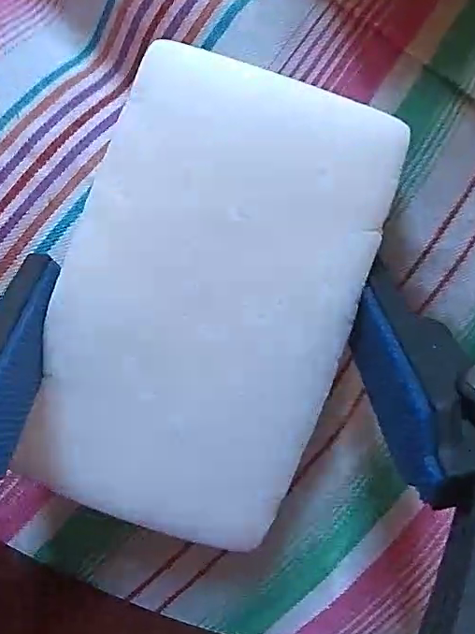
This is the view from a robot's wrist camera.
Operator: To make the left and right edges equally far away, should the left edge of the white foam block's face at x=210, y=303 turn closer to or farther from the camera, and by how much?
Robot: Turn it 2 degrees closer to the camera.
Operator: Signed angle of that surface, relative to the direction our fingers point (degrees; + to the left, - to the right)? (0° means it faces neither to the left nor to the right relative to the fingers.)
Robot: 5
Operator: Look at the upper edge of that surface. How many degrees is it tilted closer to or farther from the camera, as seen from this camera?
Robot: 4 degrees closer.
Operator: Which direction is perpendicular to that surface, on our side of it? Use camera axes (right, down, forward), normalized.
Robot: x=0.01, y=0.09, z=-1.00
